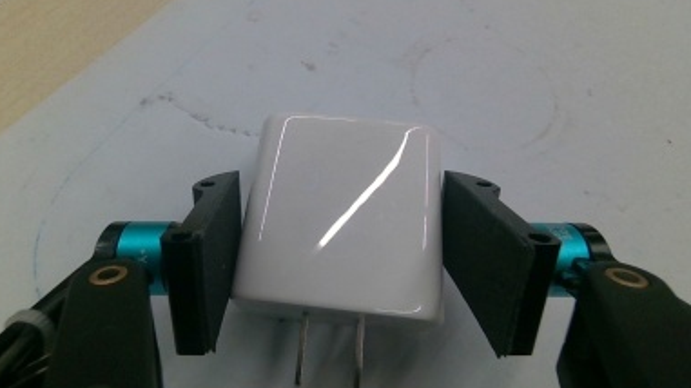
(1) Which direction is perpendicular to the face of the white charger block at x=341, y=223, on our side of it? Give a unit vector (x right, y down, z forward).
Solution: [0.07, -0.40, -0.92]
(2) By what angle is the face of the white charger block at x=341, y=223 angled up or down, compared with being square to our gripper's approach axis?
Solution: 40° up
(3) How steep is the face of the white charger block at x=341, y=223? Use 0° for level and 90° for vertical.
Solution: 2°
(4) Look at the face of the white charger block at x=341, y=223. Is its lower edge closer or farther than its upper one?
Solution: closer
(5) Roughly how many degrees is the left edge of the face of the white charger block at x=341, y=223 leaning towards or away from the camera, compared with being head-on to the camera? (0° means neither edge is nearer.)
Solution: 4° towards the camera
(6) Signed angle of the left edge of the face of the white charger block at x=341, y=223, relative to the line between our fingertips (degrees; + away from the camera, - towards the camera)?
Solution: 1
